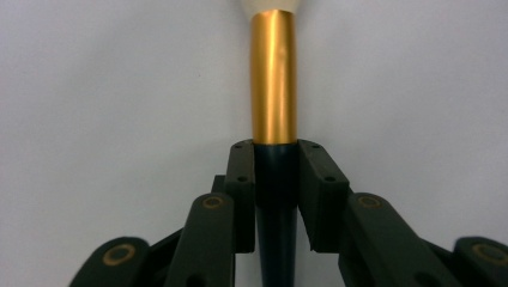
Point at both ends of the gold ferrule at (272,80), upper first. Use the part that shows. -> (271,10) and (274,143)
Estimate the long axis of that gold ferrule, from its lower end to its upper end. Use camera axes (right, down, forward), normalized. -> x=-0.03, y=-0.99, z=-0.12
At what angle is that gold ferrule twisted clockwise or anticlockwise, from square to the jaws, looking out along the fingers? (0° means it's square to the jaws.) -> Anticlockwise by 2°
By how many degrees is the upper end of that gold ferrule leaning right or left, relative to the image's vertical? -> Left by 1°
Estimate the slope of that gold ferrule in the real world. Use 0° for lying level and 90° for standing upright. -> 5°
